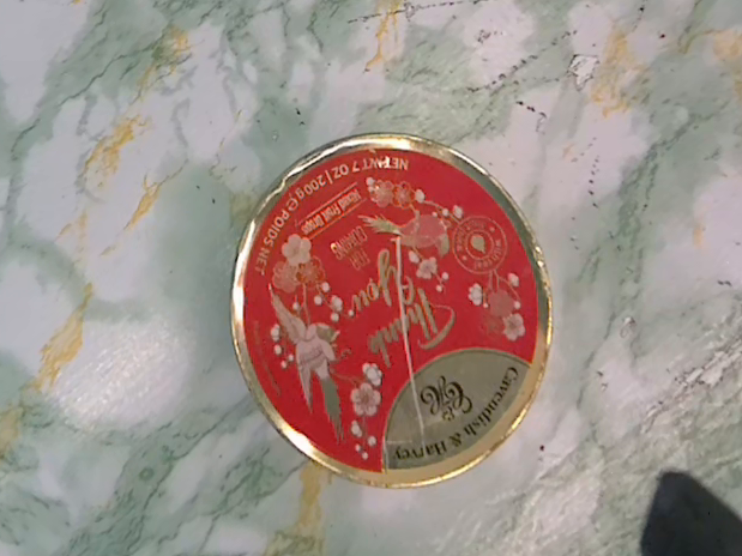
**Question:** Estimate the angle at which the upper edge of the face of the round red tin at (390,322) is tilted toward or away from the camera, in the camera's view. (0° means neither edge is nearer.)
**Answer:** Toward by 6°

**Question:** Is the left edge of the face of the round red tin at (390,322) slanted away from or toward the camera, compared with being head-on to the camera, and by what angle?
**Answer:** Toward by 7°

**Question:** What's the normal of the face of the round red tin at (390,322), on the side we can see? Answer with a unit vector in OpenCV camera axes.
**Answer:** x=0.10, y=0.06, z=-0.99

